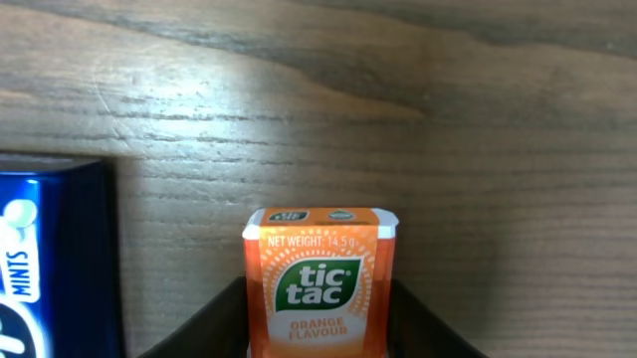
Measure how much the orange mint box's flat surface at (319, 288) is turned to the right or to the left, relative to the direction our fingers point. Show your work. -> Normal (right, down, forward): x=0.06, y=0.11, z=-0.99
Fingers: x=0.01, y=-0.44, z=0.90
Result: 4° to the right.
